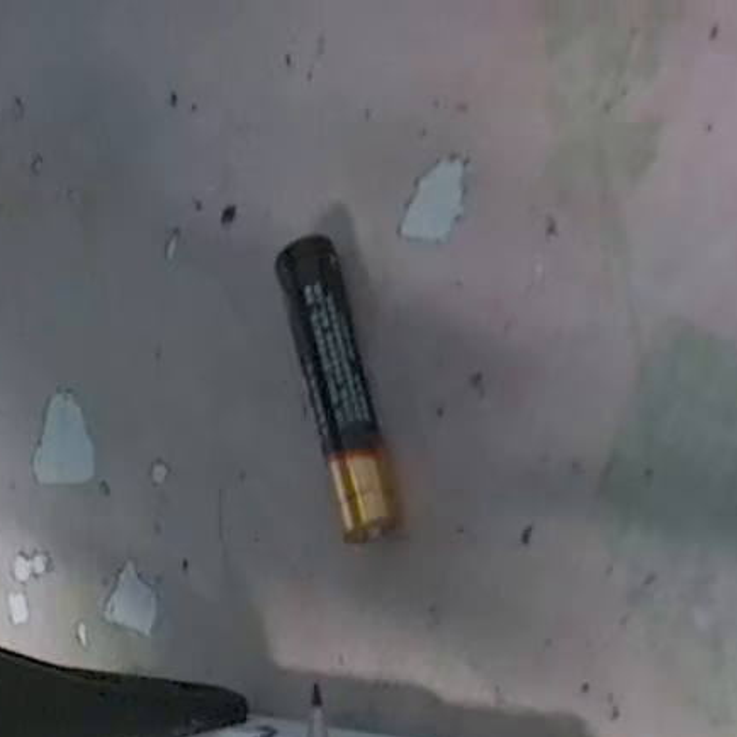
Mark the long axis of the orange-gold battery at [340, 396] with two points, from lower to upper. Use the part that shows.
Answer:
[377, 538] and [300, 239]
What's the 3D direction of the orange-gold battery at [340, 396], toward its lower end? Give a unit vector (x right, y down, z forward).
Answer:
(0.29, 0.88, -0.37)
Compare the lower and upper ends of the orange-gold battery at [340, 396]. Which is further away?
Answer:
The upper end.
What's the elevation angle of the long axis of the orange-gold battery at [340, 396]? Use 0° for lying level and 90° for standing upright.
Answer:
0°.
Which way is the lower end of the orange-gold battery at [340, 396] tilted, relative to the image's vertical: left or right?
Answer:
Right.
